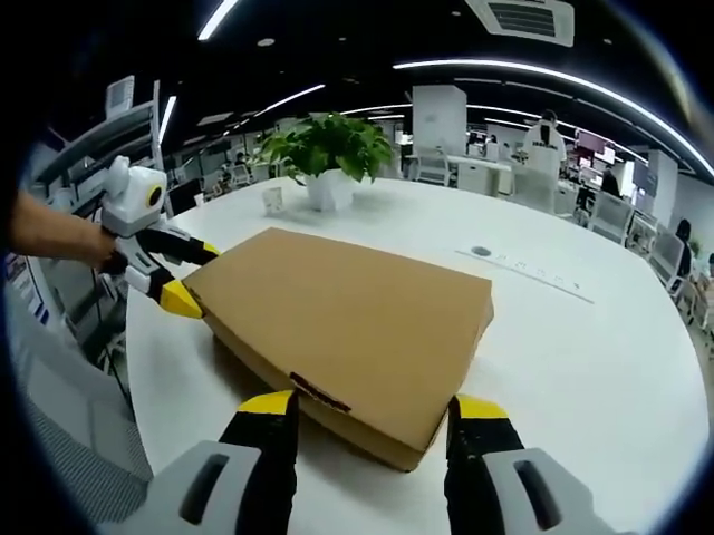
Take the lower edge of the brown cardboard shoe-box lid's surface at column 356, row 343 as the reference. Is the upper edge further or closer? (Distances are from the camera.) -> Further
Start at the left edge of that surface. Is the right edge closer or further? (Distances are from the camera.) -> Closer
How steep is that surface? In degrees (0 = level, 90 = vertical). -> 3 degrees
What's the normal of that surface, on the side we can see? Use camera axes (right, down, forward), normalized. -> [-0.11, -0.84, -0.53]
